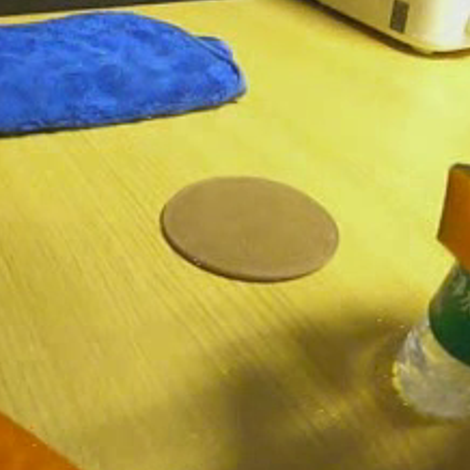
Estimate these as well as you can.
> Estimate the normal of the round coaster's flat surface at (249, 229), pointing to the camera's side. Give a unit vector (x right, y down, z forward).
x=0.22, y=-0.77, z=-0.60
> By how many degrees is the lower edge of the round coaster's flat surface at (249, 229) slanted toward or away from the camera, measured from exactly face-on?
Toward the camera by 53 degrees
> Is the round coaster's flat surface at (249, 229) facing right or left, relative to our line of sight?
Right
